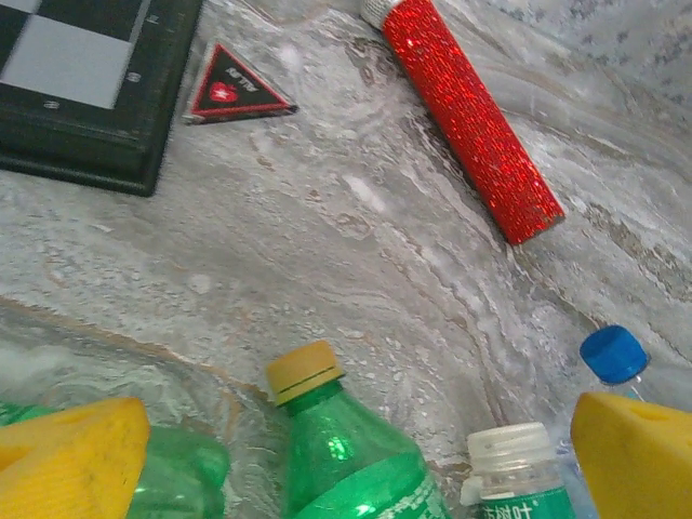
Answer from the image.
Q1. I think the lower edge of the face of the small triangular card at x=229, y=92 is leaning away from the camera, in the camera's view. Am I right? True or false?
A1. false

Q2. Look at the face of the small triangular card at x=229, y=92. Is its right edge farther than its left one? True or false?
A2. true

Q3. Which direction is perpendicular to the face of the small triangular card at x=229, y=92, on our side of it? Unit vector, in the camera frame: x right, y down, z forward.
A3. x=0.34, y=-0.36, z=-0.87

